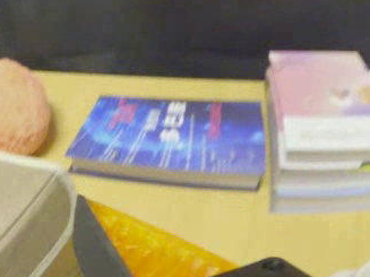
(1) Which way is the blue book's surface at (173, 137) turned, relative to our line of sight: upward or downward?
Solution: upward
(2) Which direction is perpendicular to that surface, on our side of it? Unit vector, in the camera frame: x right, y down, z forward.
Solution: [0.03, -0.77, -0.64]
